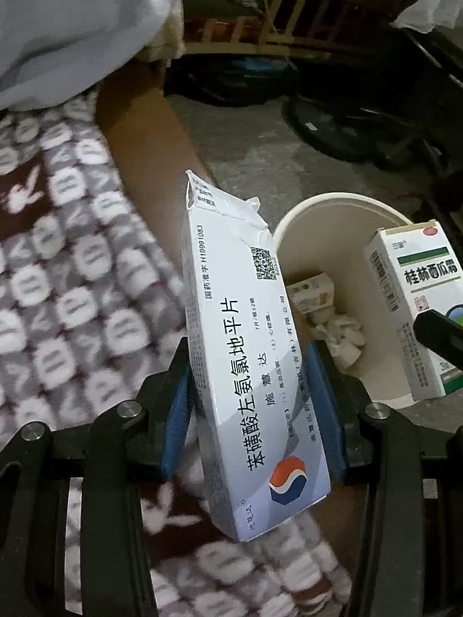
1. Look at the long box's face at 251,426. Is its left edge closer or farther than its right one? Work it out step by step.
Normal (right, down, forward): [0.57, -0.21, -0.80]
Result: Closer
